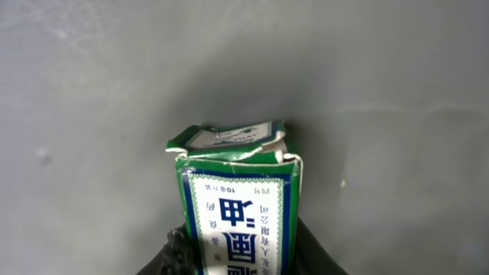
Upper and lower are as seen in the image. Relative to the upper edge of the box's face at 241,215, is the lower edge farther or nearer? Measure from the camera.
Farther

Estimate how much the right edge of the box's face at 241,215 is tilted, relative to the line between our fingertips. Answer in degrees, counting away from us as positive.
-9

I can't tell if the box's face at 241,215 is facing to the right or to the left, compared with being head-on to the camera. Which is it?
Left

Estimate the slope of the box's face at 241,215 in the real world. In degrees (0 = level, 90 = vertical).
9°

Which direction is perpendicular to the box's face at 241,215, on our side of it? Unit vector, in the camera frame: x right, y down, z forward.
(-0.16, 0.34, -0.93)

